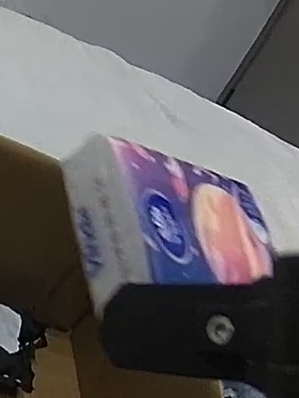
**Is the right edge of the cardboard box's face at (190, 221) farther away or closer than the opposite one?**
farther away

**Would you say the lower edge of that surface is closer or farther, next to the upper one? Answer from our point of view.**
closer

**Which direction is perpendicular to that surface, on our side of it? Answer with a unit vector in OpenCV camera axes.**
(0.68, -0.50, -0.53)

